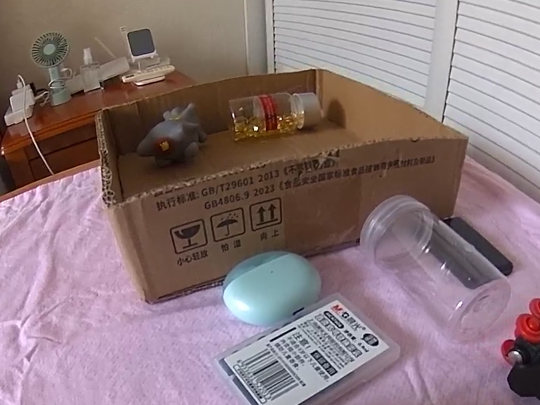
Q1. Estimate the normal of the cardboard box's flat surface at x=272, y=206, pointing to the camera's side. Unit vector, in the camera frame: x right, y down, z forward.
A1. (0.39, 0.45, -0.81)

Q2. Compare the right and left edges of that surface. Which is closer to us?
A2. The left edge.

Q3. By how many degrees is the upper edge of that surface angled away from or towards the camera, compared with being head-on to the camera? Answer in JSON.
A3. {"direction": "towards", "degrees": 30}

